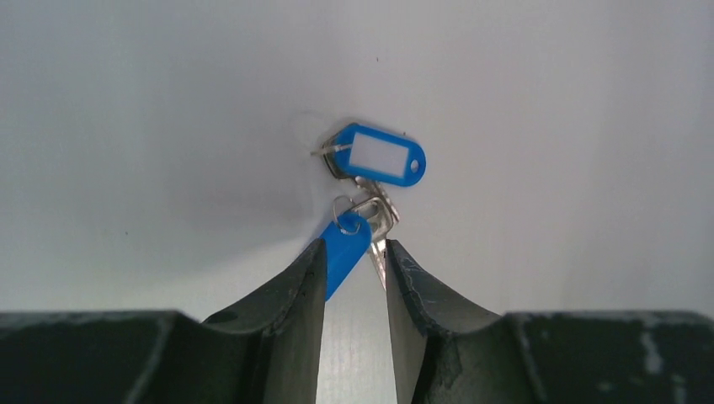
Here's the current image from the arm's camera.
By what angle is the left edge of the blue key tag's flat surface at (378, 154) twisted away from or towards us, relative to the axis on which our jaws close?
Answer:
26 deg towards us
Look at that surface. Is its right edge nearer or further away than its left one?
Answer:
further away
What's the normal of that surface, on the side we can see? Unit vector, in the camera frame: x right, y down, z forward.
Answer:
(0.43, 0.15, -0.89)
